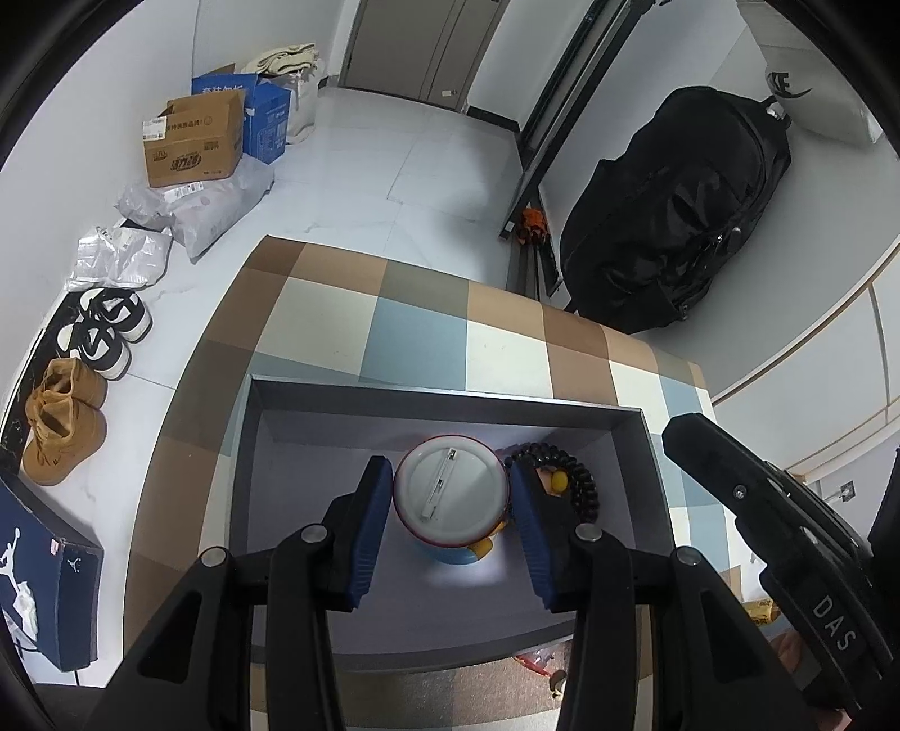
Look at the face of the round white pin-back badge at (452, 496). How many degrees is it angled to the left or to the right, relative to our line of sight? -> 0°
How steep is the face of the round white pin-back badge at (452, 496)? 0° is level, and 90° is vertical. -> 19°
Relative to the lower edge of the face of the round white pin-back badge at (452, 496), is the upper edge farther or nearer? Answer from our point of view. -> Farther
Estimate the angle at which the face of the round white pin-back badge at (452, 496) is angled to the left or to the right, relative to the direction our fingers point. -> 2° to the left
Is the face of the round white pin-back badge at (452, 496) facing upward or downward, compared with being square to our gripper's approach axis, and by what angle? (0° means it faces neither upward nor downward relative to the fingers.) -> 42° upward
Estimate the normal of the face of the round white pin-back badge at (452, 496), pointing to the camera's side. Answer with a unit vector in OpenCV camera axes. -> (0.00, -0.50, -0.87)
